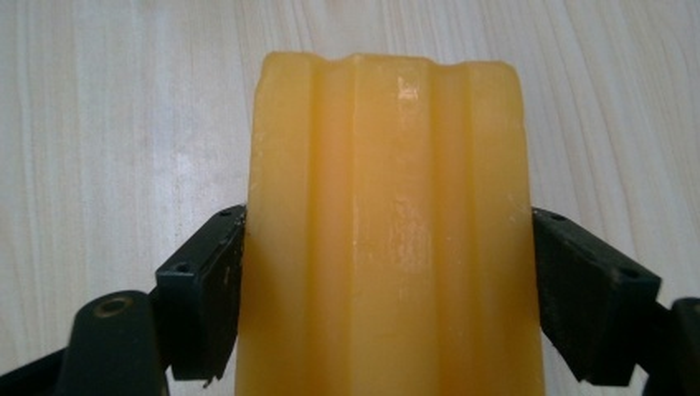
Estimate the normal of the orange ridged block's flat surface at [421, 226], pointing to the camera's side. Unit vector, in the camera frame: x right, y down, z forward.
(0.08, -0.18, -0.98)
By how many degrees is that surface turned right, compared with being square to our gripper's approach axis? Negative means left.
5
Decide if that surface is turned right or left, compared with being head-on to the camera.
Right
